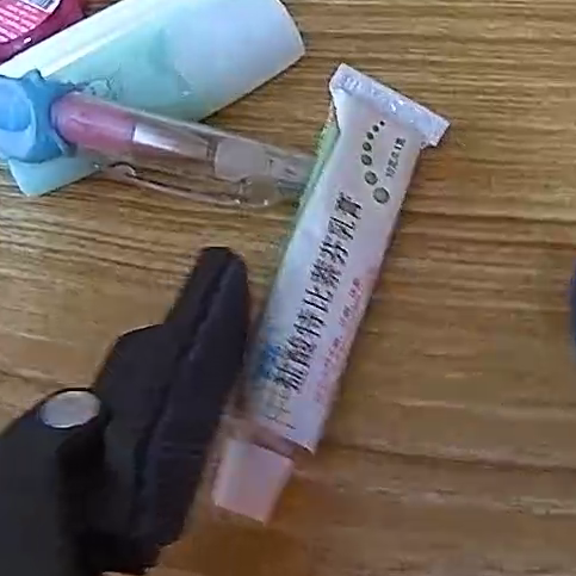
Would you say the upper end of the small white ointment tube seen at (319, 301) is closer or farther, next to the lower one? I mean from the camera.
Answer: farther
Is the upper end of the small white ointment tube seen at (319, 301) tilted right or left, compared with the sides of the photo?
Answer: right
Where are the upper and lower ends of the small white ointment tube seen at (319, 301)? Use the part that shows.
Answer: (393, 82) and (248, 517)
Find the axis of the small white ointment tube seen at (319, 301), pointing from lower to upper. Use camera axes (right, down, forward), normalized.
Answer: (0.33, -0.92, 0.20)
